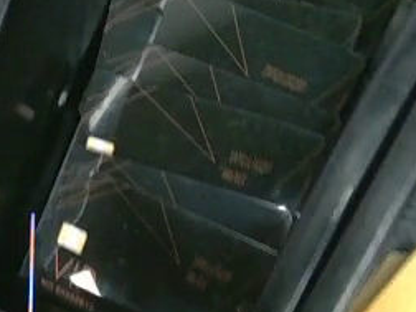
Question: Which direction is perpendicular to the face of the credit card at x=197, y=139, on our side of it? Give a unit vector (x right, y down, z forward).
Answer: (-0.19, -0.13, -0.97)

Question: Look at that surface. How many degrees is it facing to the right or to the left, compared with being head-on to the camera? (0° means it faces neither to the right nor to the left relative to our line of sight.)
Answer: left by 12°

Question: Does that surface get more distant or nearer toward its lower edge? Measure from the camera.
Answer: nearer

